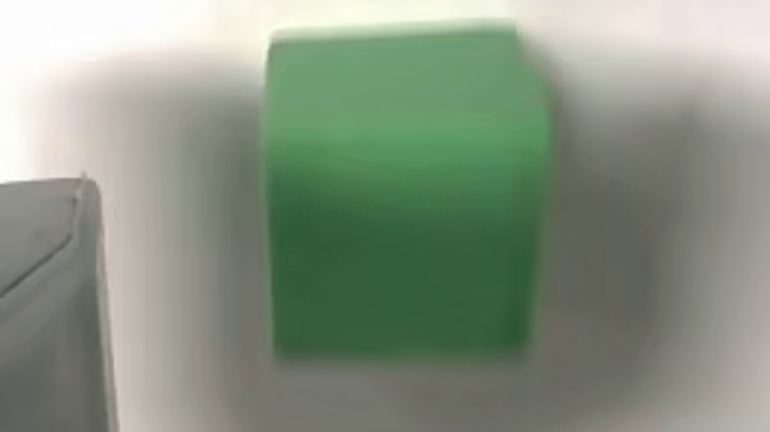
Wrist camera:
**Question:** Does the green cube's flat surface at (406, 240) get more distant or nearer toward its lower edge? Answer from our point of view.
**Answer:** More distant

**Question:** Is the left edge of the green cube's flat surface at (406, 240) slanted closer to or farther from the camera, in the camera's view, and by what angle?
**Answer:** 5 degrees closer to the camera

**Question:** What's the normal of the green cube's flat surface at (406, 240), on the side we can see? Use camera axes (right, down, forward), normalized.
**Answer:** [0.06, 0.46, -0.89]

